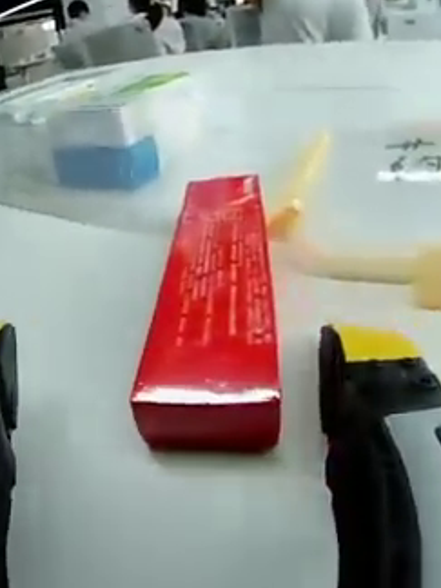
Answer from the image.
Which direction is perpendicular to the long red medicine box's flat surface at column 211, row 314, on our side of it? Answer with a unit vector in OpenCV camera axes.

(-0.09, -0.75, -0.65)

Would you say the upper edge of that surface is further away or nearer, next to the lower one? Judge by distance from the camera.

further away

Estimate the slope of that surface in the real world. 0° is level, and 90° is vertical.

1 degree

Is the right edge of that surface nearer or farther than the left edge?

nearer

